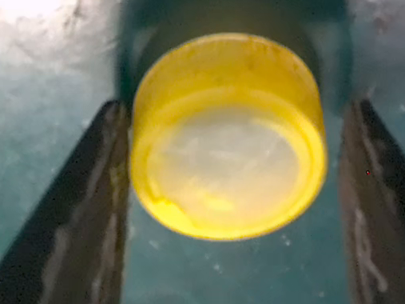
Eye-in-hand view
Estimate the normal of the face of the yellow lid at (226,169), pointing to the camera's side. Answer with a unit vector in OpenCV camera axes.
(-0.04, 0.69, -0.72)
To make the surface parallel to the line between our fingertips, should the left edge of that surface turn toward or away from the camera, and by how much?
0°
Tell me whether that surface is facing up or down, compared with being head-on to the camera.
down
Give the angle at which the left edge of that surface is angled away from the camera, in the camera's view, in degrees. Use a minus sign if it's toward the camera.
1
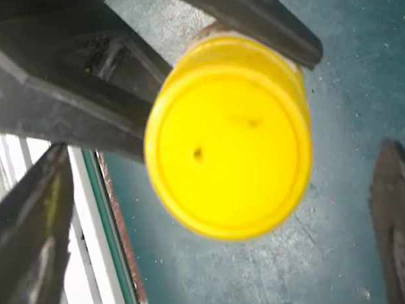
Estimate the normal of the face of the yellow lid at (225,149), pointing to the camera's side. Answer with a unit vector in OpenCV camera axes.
(-0.09, 0.36, -0.93)
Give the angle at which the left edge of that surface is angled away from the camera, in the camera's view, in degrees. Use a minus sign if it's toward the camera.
2
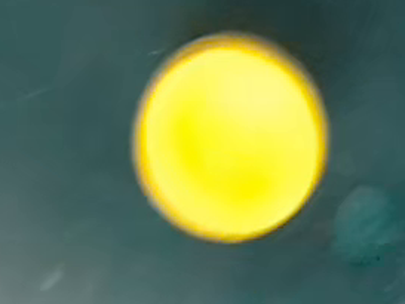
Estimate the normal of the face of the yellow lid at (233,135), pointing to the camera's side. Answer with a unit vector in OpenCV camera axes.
(0.01, 0.05, -1.00)
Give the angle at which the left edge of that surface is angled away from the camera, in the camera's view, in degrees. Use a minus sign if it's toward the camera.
-2
